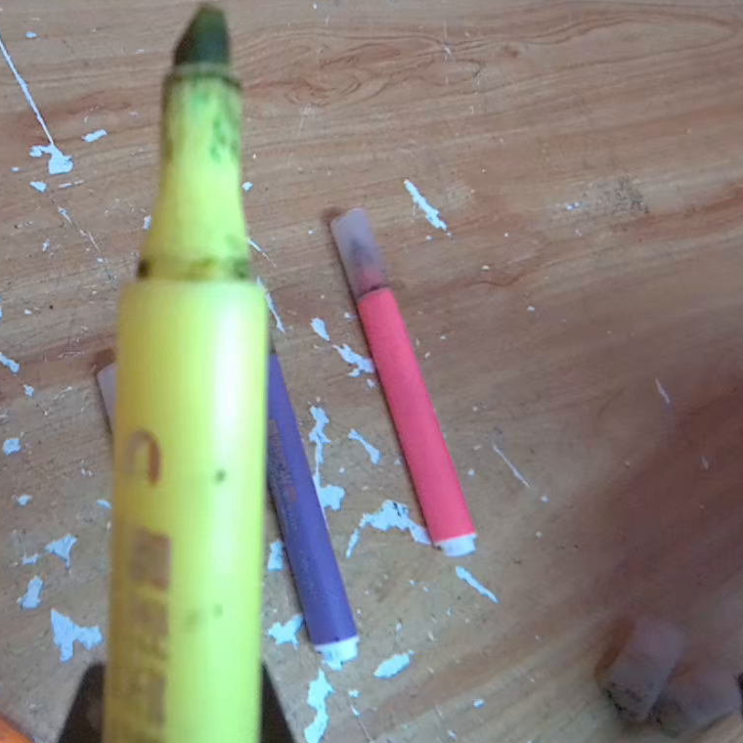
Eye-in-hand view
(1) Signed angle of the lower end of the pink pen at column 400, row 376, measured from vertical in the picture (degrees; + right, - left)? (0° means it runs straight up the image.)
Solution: 19
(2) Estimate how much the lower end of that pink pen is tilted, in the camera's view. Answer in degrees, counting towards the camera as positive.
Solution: 11
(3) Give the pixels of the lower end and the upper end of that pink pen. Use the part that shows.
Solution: column 460, row 556 and column 344, row 212
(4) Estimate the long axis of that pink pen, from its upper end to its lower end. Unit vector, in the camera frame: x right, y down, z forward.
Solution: (0.30, 0.93, -0.19)
